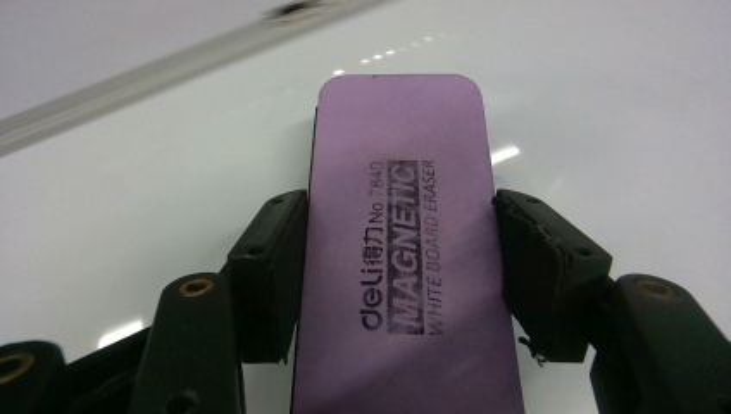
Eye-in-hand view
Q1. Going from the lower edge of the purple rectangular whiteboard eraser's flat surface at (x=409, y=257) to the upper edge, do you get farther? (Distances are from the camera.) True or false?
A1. true

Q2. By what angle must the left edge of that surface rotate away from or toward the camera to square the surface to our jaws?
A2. 0°

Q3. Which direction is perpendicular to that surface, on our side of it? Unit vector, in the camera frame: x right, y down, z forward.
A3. (0.00, -0.40, -0.92)

